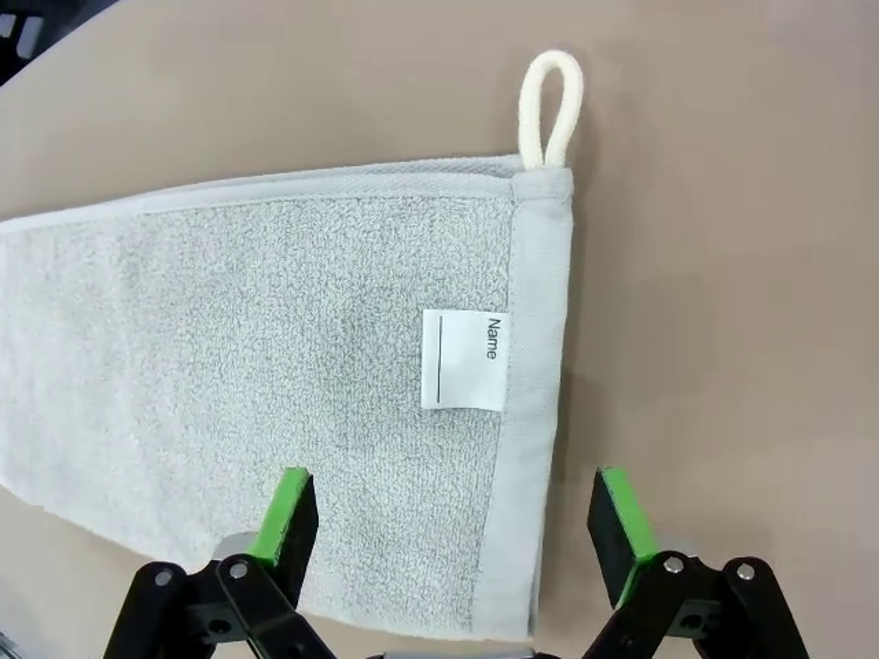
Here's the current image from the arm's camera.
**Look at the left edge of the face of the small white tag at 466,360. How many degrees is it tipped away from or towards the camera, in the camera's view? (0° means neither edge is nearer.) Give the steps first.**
Normal (right, down, forward): (-0.28, 0.18, -0.94)
Result: Away by 14°

